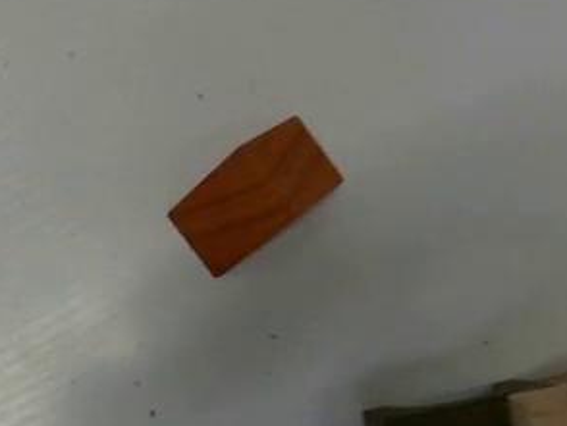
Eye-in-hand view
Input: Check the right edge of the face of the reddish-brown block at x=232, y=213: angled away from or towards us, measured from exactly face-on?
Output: Towards.
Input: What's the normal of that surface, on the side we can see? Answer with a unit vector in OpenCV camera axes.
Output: (-0.43, 0.33, -0.84)
